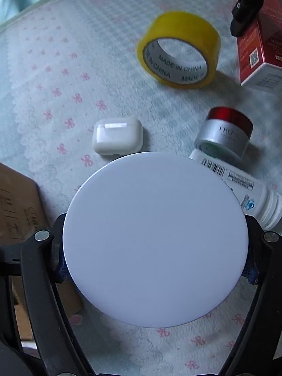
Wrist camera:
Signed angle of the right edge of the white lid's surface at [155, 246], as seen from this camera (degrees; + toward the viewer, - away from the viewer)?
1
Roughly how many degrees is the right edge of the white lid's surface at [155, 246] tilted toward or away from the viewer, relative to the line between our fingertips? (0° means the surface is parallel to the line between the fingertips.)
toward by 1 degree
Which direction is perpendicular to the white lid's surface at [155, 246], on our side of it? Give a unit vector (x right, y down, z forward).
x=-0.08, y=-0.19, z=-0.98
